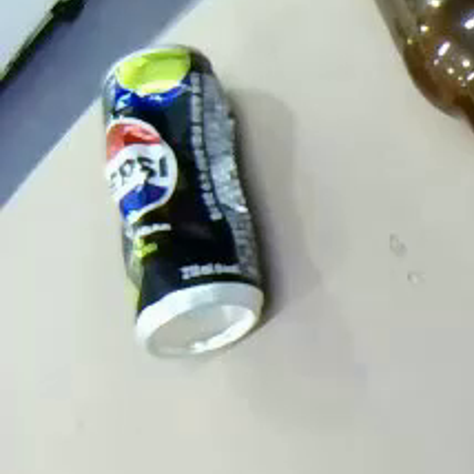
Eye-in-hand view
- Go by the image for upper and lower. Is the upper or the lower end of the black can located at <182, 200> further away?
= upper
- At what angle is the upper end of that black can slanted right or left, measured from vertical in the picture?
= left by 11°
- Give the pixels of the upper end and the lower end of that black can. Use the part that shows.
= <159, 46> and <217, 351>
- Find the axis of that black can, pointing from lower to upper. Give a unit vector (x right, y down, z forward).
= (-0.23, -0.89, 0.39)
